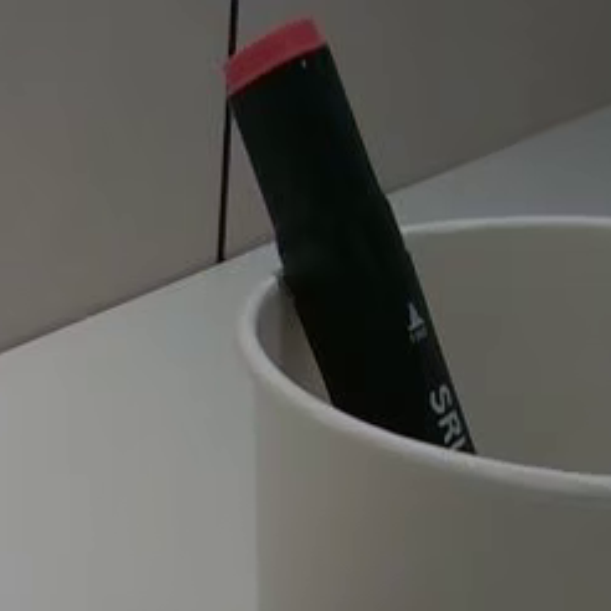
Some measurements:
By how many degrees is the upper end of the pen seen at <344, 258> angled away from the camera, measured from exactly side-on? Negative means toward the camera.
-6

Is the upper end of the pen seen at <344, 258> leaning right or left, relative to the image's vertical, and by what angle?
21° left.

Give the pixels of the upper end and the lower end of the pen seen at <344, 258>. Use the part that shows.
<260, 38> and <423, 468>

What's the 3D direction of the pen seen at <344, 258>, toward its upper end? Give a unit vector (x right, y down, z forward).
x=-0.38, y=-0.92, z=-0.12

